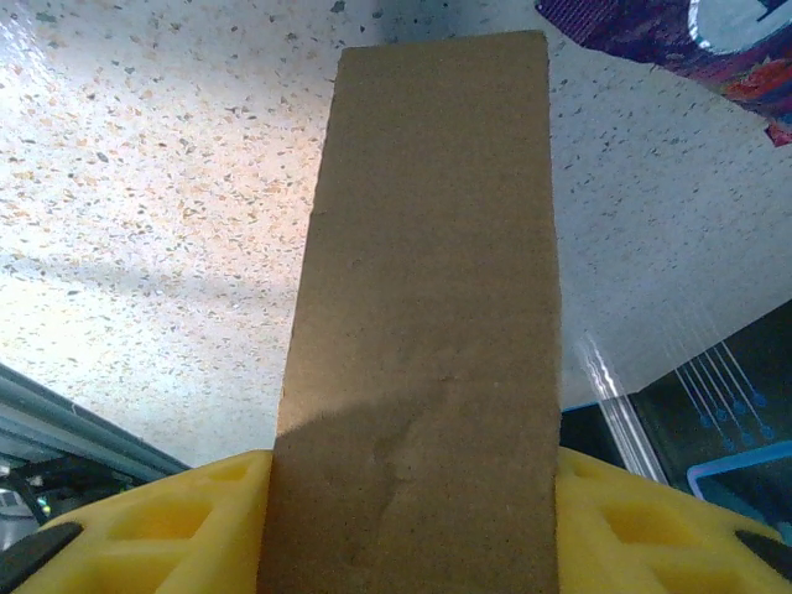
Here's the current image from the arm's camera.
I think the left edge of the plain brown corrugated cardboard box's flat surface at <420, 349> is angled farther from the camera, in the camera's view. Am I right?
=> yes
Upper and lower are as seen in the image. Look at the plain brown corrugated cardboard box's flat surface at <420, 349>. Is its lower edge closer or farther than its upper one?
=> closer
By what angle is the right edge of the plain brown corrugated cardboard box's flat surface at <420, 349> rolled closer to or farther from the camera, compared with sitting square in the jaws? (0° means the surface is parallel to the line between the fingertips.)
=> 10° closer
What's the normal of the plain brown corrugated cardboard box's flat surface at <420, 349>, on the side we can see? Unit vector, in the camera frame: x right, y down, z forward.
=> [-0.19, -0.35, -0.92]
